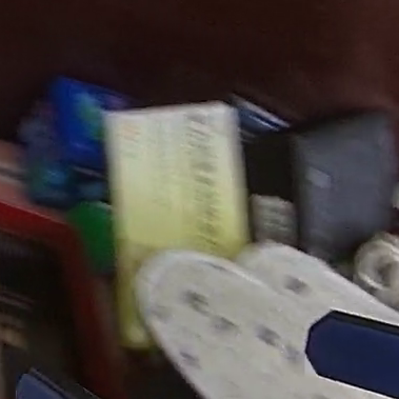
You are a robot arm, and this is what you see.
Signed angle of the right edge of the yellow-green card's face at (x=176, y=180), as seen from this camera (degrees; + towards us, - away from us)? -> -8
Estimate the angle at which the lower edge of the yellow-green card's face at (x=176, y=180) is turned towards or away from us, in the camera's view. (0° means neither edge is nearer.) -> 8 degrees towards us
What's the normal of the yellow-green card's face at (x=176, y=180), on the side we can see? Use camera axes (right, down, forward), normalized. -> (0.16, -0.11, -0.98)
